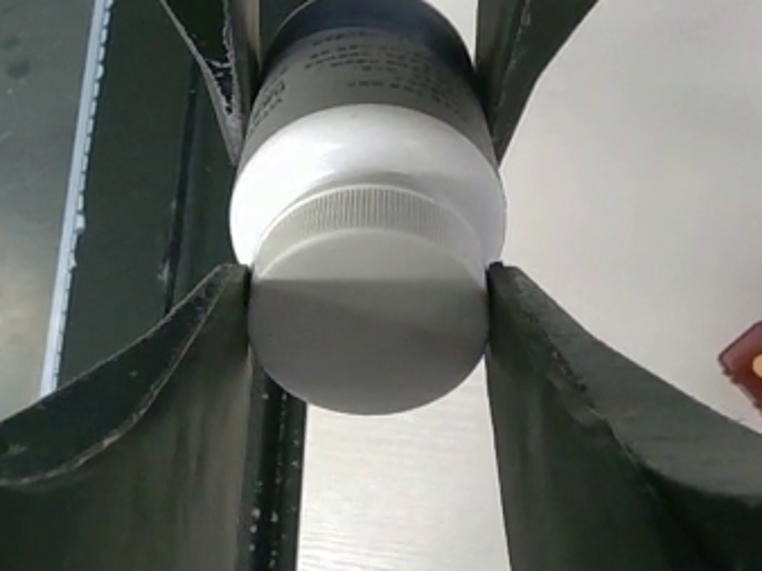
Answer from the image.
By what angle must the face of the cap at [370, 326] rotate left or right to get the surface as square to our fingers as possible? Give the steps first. Normal (right, down, forward): (0.01, 0.52, -0.85)
Fingers: (0.00, -0.84, 0.54)
Result: Turn it 1° left
